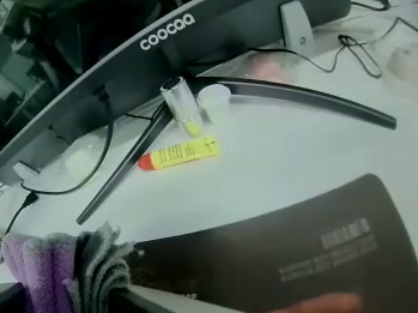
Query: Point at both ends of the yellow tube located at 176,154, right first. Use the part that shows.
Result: 218,143 and 137,164
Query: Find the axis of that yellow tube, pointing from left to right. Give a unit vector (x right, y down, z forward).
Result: x=0.96, y=-0.23, z=0.14
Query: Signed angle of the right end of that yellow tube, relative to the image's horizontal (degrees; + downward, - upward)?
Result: -15
